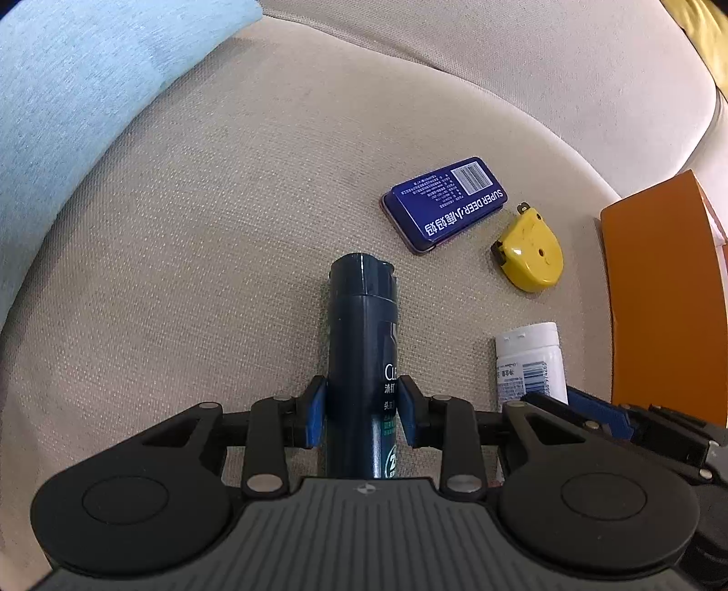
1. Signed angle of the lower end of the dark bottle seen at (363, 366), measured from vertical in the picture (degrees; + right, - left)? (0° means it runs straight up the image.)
-1
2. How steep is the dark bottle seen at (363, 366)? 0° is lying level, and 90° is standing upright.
2°
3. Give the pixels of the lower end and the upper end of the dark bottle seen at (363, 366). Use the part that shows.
(360, 479) and (366, 253)
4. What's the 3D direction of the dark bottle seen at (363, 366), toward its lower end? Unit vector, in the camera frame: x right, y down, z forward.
x=-0.03, y=0.96, z=-0.27
